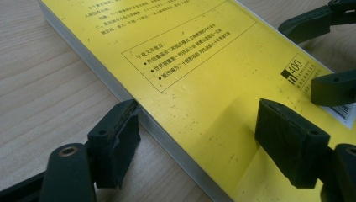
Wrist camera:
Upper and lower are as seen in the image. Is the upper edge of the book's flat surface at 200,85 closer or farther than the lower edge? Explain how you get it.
Normal (right, down, forward): [0.24, -0.48, -0.85]
Result: farther
